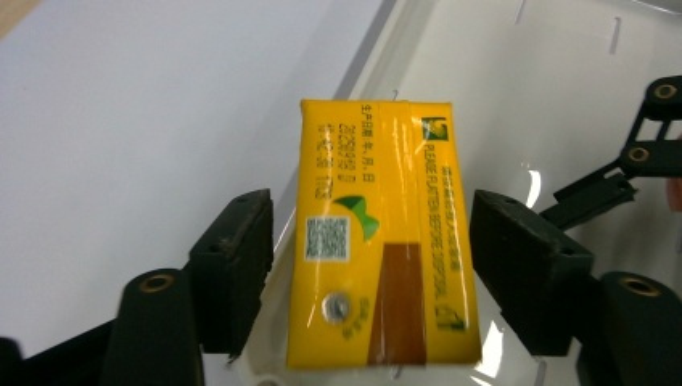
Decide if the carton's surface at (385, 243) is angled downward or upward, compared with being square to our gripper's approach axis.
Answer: Upward
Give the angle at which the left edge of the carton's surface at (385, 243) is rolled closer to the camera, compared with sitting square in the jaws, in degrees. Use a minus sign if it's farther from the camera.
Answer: 2
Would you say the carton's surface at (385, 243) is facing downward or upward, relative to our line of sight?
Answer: Upward
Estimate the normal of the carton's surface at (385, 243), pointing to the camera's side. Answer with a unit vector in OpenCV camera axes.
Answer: x=0.03, y=-0.31, z=-0.95
